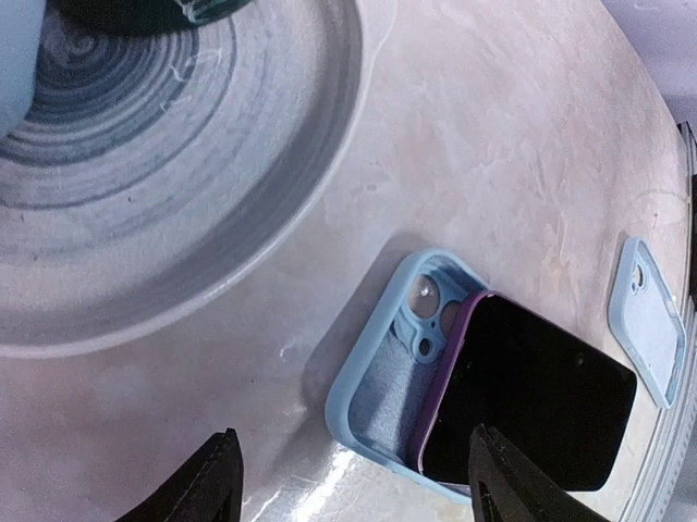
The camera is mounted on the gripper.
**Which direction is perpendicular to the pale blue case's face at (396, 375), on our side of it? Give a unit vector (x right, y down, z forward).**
(0.40, -0.15, -0.90)

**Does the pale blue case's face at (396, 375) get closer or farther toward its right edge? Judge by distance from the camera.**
Farther

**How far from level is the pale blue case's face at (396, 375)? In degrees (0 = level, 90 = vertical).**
2°

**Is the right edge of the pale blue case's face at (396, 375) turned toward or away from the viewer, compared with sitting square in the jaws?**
Away from the viewer

